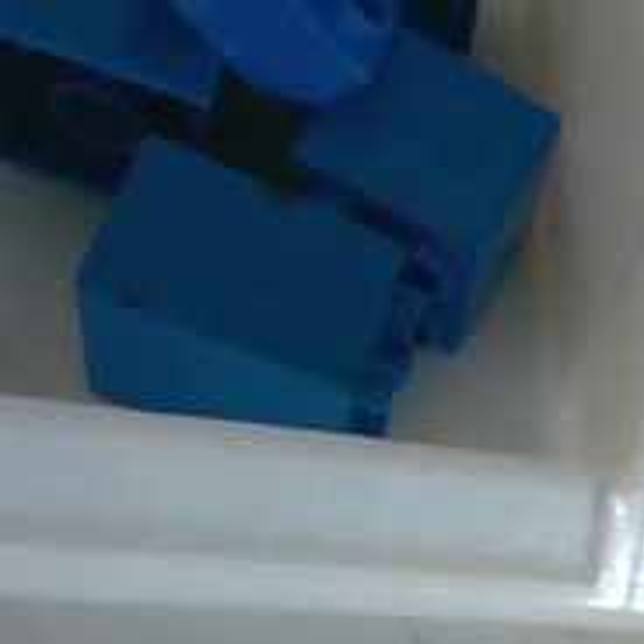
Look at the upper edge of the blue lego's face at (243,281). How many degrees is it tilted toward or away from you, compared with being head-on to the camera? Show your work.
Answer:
Normal (right, down, forward): (0.09, -0.50, -0.86)
Result: 31 deg away
